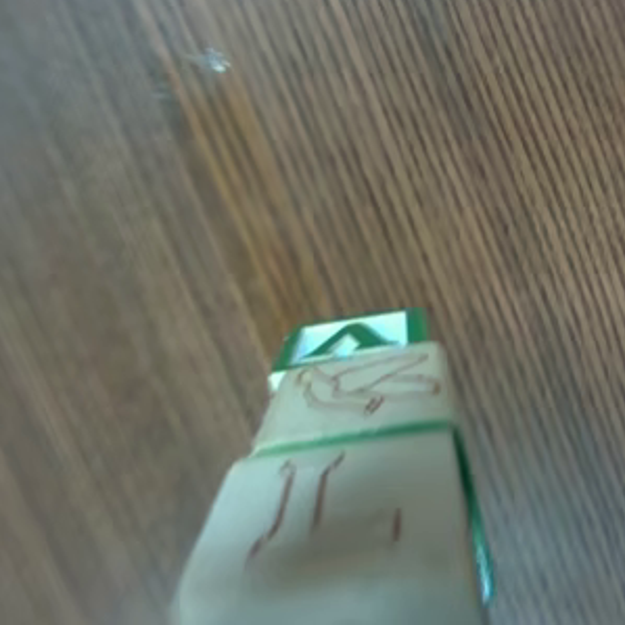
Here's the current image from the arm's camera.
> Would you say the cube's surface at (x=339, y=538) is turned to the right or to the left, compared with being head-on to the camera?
to the left
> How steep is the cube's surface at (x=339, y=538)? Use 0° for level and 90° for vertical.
84 degrees
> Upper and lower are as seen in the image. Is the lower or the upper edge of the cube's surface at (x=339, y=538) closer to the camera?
the lower edge
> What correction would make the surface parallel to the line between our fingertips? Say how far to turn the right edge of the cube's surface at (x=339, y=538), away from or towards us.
turn it 12 degrees away from us
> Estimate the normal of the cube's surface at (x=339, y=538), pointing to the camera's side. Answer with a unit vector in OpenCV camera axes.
x=-0.20, y=-0.91, z=-0.36
